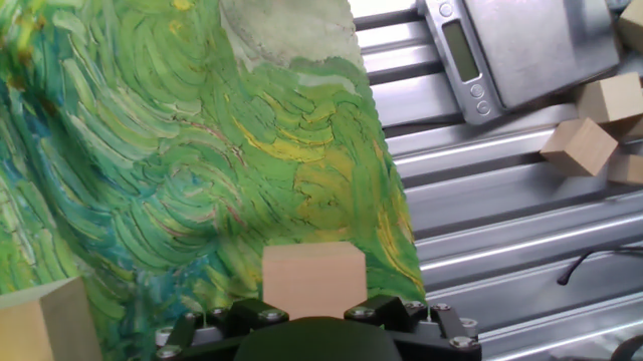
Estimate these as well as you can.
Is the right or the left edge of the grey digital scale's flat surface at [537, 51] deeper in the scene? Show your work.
Normal (right, down, forward): x=0.11, y=0.01, z=-0.99
Result: right

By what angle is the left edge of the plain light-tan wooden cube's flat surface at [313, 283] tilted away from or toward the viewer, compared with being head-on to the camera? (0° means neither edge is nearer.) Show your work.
Normal (right, down, forward): x=0.09, y=-0.02, z=-1.00
Result: 5 deg toward

